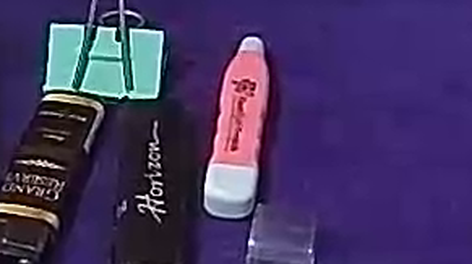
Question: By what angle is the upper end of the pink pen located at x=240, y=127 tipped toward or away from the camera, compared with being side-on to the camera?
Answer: away from the camera by 50°

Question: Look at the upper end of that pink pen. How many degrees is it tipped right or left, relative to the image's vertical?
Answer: right by 8°

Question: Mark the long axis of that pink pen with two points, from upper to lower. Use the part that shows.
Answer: x=252, y=34 and x=228, y=220

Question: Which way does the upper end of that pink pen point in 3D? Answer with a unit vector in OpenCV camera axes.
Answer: (0.09, -0.65, 0.76)

